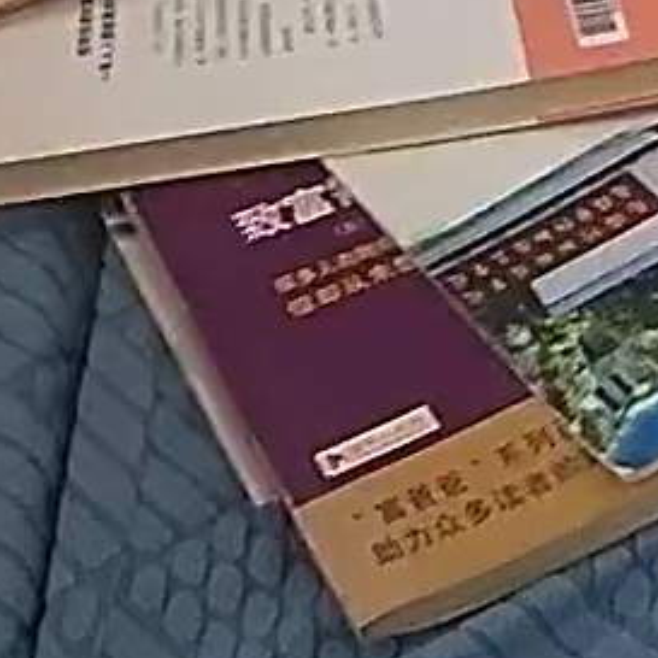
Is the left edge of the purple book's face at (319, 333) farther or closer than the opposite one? Farther
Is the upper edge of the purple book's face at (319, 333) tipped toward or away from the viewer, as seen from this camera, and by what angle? 37° away
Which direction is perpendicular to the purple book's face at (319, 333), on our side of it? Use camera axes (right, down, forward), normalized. x=-0.14, y=-0.60, z=-0.79
